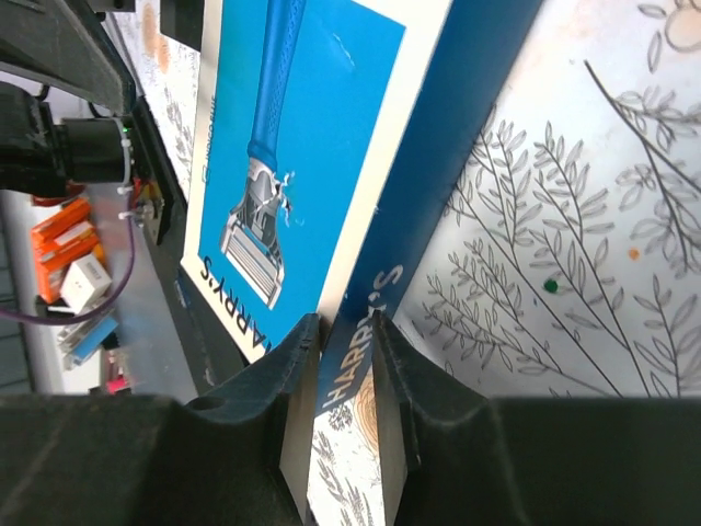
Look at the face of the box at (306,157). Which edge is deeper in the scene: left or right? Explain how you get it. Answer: Normal (right, down, forward): [-0.73, 0.19, -0.65]
Result: the left edge
